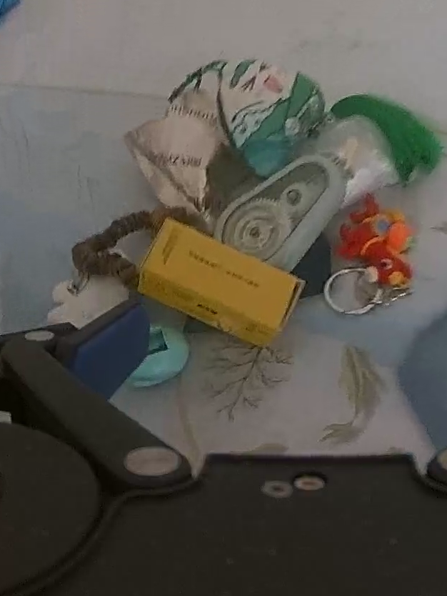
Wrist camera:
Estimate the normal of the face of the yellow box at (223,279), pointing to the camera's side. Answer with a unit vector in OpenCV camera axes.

[0.16, -0.30, -0.94]

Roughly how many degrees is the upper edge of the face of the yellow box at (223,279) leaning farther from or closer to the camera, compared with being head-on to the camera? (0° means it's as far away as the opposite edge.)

Farther by 20 degrees

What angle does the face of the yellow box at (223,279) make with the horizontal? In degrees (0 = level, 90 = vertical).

26 degrees

